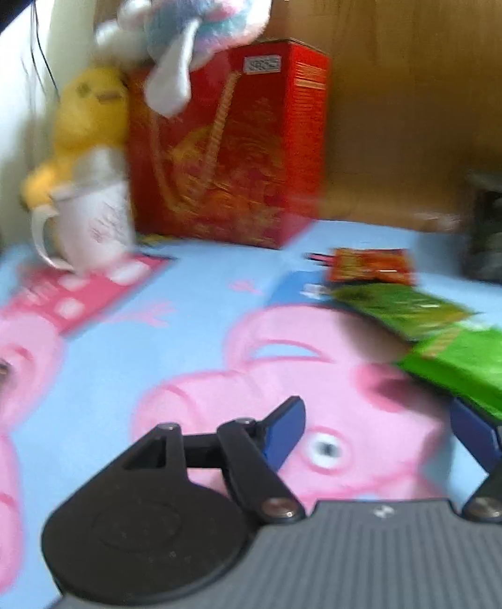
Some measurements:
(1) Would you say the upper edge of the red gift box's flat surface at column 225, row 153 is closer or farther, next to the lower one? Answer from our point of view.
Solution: closer
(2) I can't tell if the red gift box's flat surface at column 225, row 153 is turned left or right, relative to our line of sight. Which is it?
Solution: left
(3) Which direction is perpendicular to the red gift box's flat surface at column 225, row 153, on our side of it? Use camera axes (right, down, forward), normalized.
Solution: (-0.45, 0.50, -0.74)
